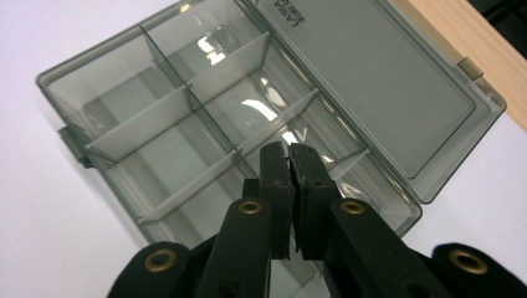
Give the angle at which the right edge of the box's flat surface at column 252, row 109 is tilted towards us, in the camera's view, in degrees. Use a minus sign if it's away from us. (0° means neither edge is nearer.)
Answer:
-4
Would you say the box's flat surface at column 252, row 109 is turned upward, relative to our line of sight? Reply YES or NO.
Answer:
YES
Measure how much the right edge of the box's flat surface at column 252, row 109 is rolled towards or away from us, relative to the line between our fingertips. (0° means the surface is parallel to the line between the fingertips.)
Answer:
away from us by 5°
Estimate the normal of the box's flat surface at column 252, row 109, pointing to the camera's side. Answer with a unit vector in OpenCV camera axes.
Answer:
(0.10, -0.23, -0.97)
